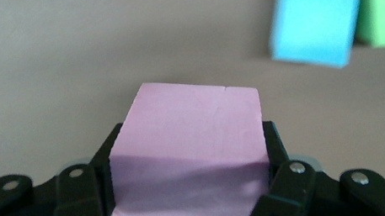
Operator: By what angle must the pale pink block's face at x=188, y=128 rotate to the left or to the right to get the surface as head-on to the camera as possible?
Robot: turn it to the right by 1 degree
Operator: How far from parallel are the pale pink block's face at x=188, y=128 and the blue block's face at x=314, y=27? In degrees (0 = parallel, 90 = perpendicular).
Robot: 80 degrees
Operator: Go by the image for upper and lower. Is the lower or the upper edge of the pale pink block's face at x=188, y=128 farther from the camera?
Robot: the upper edge
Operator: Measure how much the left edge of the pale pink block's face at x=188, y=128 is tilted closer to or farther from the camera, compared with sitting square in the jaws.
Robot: closer to the camera by 2 degrees
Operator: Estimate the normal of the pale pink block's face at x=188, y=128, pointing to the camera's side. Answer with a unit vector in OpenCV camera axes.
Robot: [-0.01, -0.86, -0.51]
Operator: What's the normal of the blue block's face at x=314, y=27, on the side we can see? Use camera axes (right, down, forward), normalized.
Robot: [-0.18, 0.34, -0.92]
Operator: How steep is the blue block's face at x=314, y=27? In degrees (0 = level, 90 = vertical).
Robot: 2 degrees
